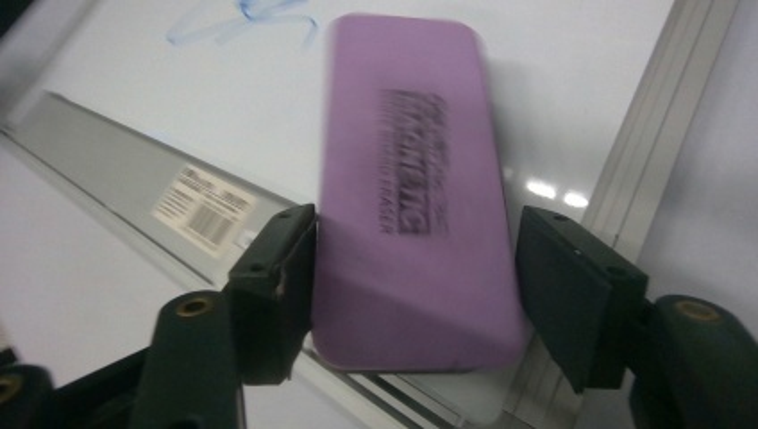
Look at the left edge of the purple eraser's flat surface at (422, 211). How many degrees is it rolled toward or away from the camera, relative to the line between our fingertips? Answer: 0°.
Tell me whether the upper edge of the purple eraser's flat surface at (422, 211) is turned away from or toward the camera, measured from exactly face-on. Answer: Away.
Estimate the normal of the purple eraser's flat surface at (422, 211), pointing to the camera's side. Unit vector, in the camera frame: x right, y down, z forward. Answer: x=0.02, y=-0.38, z=-0.93
